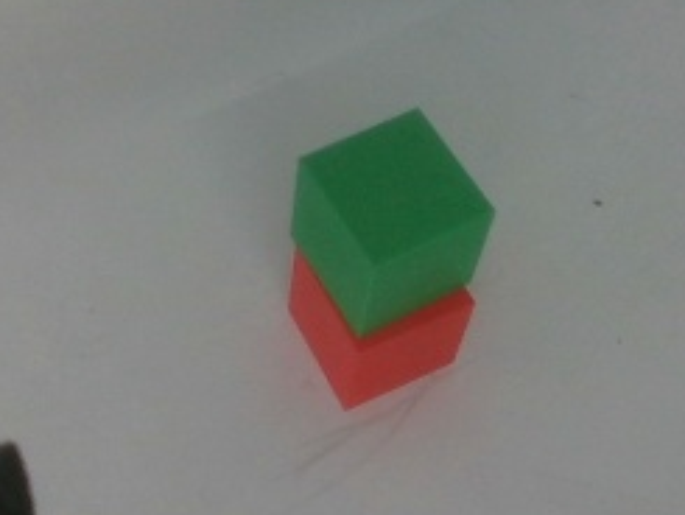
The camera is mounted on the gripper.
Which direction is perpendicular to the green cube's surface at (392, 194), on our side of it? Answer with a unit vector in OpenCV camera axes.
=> [0.06, -0.45, -0.89]
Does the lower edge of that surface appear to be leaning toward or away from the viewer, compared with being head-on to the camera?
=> toward the viewer
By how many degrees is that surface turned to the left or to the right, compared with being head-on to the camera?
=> to the right by 6°
